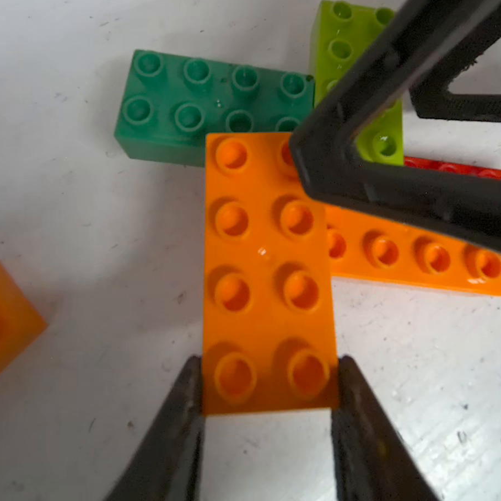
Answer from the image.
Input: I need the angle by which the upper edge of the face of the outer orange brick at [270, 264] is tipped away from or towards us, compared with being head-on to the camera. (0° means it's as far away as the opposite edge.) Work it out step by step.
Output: Normal (right, down, forward): x=-0.01, y=-0.11, z=-0.99
Result: 4° away
